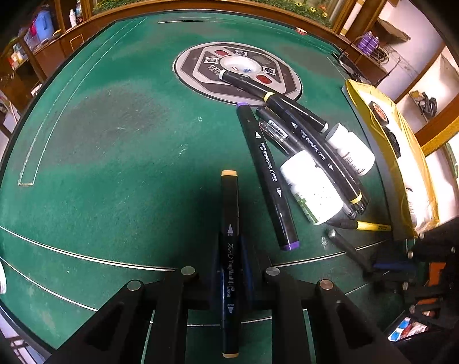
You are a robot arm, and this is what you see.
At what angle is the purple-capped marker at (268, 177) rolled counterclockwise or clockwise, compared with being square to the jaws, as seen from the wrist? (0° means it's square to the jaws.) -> CCW by 17°.
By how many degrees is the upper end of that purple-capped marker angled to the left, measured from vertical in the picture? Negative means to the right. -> 19
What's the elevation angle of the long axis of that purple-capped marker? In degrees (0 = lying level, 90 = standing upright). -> 0°.
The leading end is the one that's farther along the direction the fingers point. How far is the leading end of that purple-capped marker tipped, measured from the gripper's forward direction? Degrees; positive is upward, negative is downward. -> 57
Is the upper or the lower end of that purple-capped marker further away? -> Upper.
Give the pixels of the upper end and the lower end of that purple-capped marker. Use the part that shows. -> (241, 106) and (290, 250)
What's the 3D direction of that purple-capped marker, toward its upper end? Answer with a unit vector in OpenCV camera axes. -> (-0.24, -0.91, 0.34)
